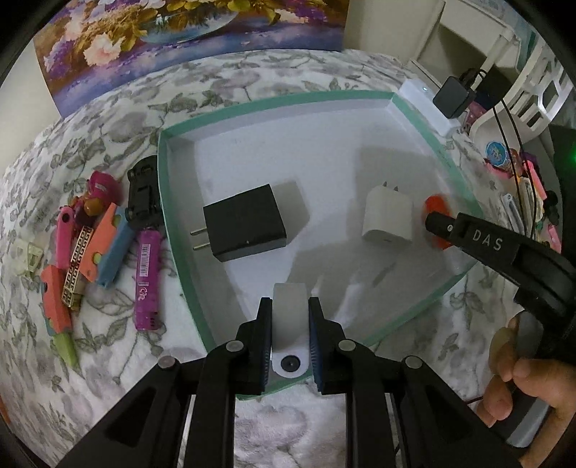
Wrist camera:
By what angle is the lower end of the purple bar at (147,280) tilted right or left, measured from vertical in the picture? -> 3° left.
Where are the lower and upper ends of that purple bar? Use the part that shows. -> (146,330) and (152,229)
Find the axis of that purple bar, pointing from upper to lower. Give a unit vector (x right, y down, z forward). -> (0.06, 0.94, -0.34)
